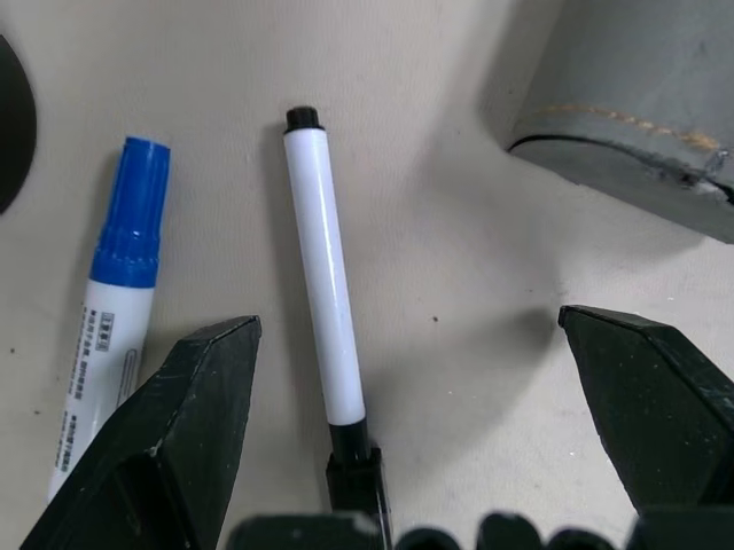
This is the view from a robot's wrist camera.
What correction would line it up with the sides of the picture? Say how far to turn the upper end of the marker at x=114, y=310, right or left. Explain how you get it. Ends: upper x=156, y=143; lower x=67, y=499
Result: turn it 14° left
